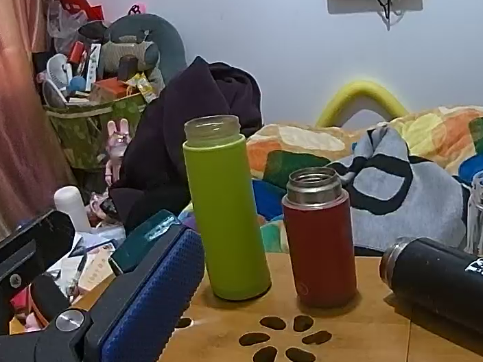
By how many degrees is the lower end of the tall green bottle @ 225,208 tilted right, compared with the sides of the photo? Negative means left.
11
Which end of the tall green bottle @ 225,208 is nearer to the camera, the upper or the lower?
upper
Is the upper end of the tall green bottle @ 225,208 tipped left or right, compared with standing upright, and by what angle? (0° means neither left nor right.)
2 deg left
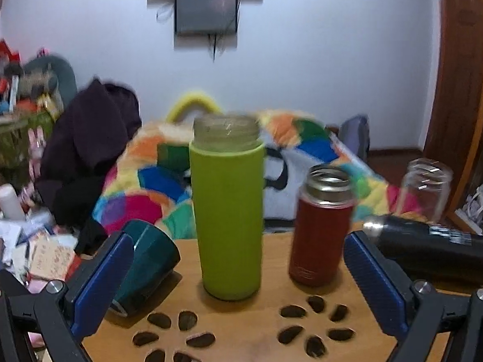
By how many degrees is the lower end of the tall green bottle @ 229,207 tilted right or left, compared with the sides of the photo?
2 deg right
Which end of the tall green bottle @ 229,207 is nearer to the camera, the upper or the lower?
upper
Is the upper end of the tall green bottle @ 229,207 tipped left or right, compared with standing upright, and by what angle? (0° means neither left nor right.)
1 deg left
